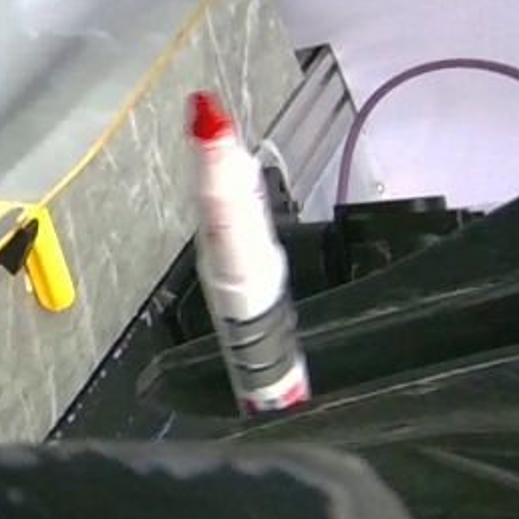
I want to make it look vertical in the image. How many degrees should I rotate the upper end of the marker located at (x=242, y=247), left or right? turn it 11 degrees right
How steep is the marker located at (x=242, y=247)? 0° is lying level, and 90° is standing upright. 18 degrees
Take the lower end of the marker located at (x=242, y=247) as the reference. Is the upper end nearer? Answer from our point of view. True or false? true
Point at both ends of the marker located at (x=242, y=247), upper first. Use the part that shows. (x=212, y=90) and (x=274, y=412)
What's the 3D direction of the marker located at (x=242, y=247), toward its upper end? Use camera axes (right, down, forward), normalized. x=-0.07, y=-0.56, z=-0.82
